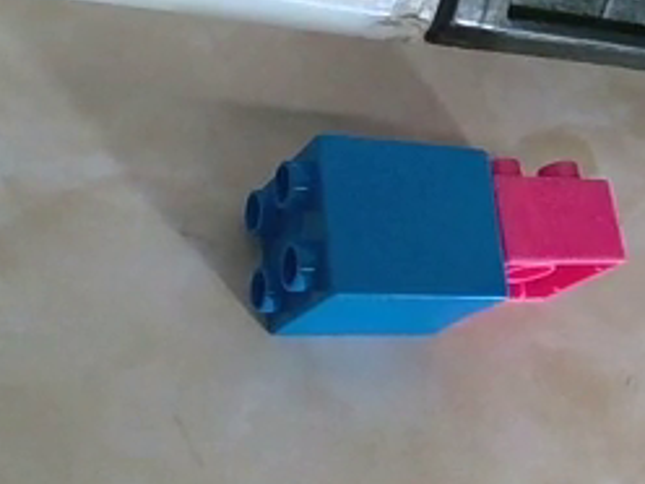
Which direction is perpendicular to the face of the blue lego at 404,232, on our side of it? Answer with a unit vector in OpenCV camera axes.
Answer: [0.39, -0.32, -0.87]
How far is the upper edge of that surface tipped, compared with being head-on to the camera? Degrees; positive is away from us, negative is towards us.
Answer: 21
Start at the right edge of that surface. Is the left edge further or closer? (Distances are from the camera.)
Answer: Closer.
